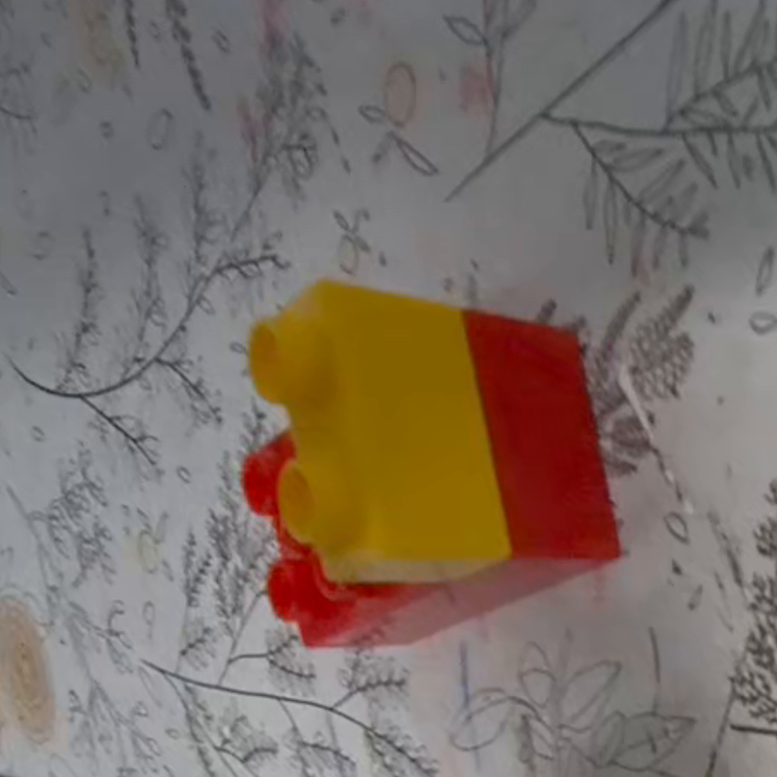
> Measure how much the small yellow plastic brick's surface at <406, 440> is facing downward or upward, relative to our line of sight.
up by 22 degrees
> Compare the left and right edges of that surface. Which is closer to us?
left
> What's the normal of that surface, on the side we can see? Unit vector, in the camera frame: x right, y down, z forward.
[0.47, -0.35, -0.81]
